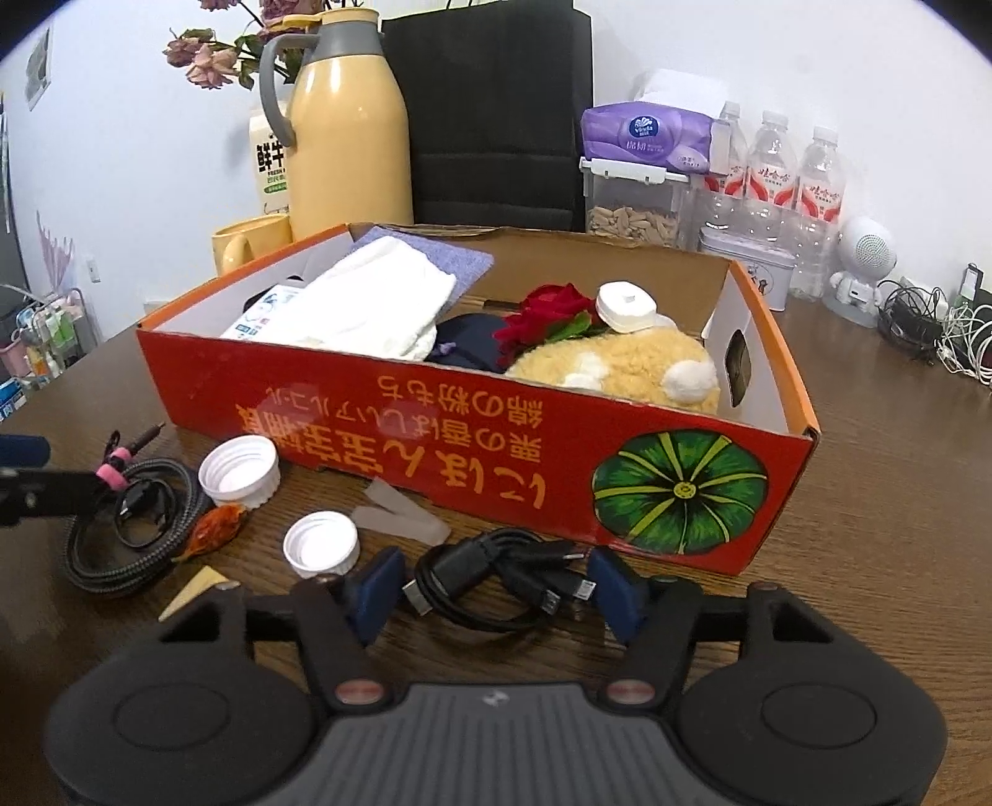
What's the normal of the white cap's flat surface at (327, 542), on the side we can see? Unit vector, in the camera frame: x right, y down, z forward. x=-0.13, y=-0.78, z=-0.61
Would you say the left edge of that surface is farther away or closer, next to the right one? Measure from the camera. farther away
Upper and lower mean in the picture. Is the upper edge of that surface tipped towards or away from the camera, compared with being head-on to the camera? away from the camera
